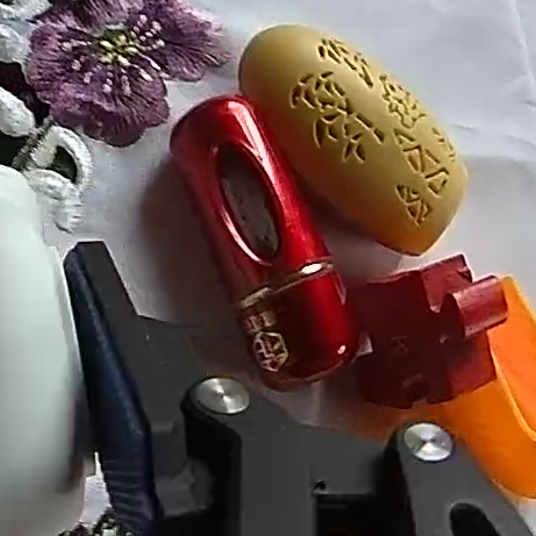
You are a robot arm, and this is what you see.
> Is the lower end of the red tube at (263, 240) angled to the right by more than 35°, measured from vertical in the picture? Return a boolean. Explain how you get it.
Ends: lower (321, 378); upper (199, 105)
Result: False
